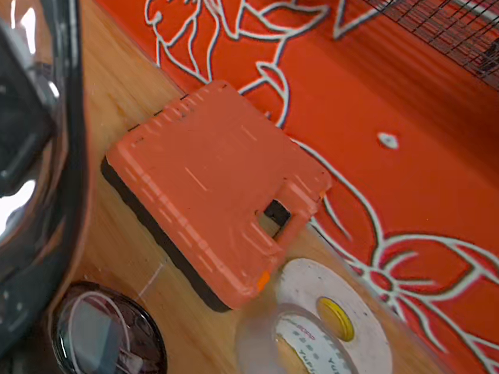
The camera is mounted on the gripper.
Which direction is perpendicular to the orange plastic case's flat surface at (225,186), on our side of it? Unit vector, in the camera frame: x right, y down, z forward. x=0.62, y=-0.52, z=-0.59
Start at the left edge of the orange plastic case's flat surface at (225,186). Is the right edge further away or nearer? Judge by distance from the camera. further away
